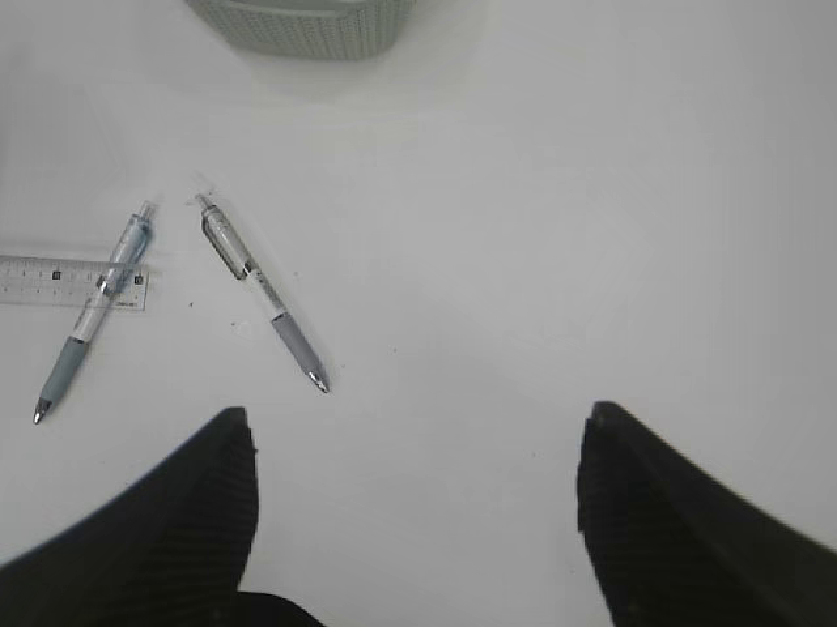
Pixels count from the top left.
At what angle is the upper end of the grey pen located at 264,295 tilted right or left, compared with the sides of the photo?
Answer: Left by 34°.
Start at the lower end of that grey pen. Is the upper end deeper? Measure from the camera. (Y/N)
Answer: Y
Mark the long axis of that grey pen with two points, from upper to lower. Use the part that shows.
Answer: 197,195 and 329,391
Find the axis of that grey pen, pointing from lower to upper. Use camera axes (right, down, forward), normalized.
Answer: [-0.57, -0.82, 0.09]
